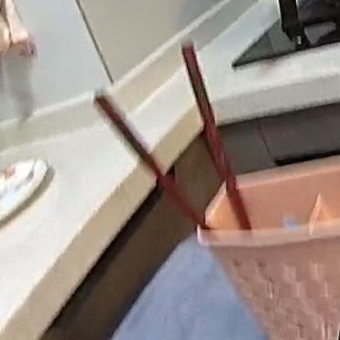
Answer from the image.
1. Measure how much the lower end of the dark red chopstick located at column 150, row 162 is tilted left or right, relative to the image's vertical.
right by 38°
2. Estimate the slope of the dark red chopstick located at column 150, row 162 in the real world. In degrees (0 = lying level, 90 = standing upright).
79°
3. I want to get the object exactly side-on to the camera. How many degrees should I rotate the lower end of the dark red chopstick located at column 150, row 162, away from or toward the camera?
turn it toward the camera by 13°
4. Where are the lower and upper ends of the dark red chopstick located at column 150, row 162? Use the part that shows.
column 205, row 231 and column 97, row 92
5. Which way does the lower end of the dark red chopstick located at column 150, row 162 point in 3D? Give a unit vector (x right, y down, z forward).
[0.60, 0.76, 0.25]
